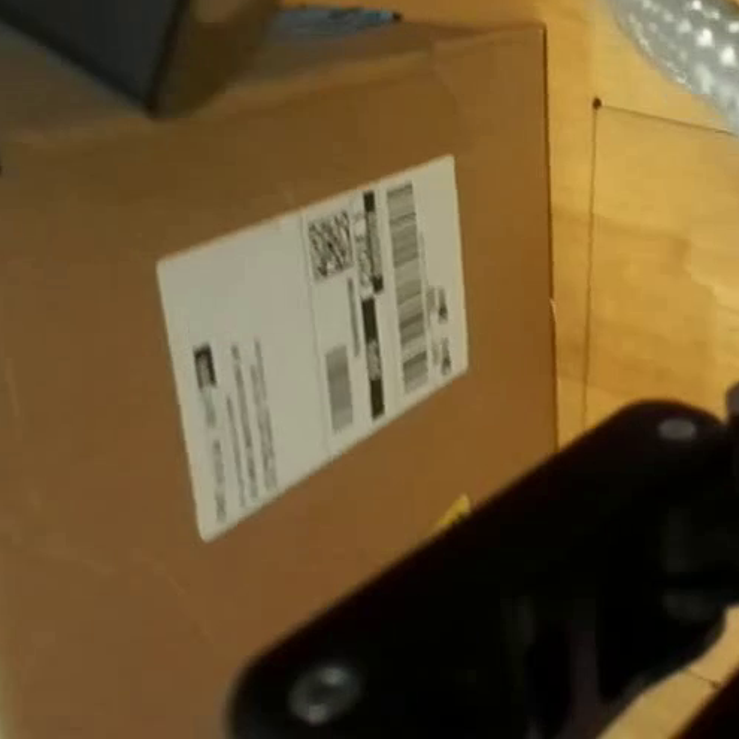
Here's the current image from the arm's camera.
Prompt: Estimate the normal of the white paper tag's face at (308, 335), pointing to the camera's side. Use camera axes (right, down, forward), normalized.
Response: x=0.77, y=0.18, z=-0.61

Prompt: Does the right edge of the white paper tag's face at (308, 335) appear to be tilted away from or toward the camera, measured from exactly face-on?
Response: Away.

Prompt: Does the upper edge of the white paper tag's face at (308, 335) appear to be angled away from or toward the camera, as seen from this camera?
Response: Toward.

